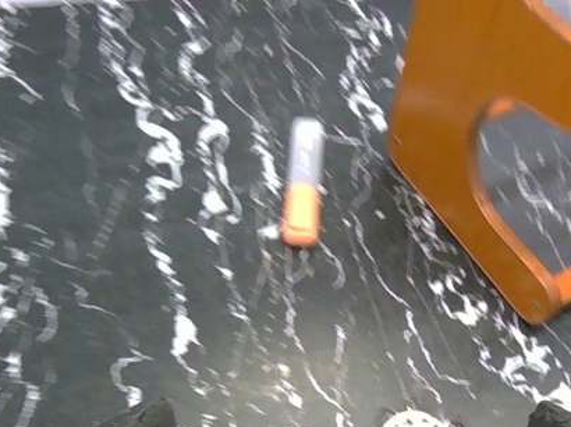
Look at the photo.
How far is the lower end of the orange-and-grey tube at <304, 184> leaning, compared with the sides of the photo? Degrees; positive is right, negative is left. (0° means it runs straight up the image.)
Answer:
-4
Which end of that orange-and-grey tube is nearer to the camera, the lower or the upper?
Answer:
Lower
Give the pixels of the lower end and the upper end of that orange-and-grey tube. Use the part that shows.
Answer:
<299, 247> and <309, 118>
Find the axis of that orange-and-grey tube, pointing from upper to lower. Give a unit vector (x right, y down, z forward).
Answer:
x=-0.08, y=0.74, z=-0.67
